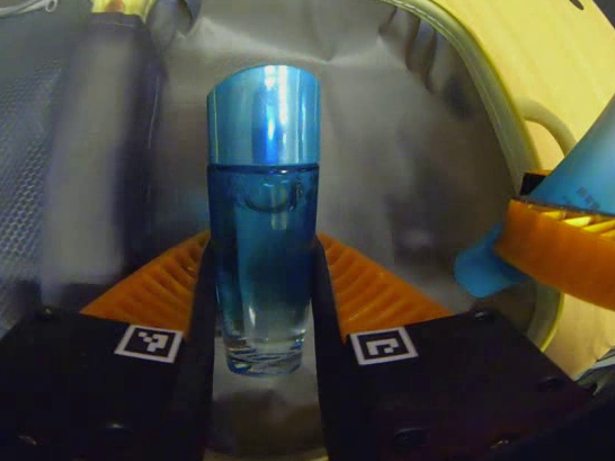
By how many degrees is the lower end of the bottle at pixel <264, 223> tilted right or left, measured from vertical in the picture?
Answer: 0°
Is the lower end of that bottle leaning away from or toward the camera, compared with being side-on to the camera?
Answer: Away
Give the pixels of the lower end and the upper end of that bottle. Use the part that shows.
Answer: <263, 377> and <265, 65>
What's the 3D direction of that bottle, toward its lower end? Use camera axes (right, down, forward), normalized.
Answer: (-0.02, 0.93, 0.36)
